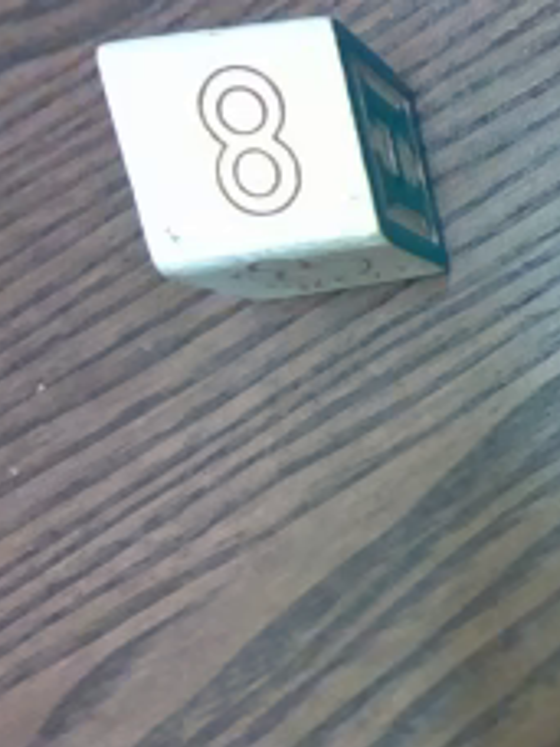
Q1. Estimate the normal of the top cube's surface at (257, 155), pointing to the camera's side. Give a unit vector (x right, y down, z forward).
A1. x=-0.41, y=-0.02, z=-0.91

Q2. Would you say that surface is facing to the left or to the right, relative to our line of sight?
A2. to the left

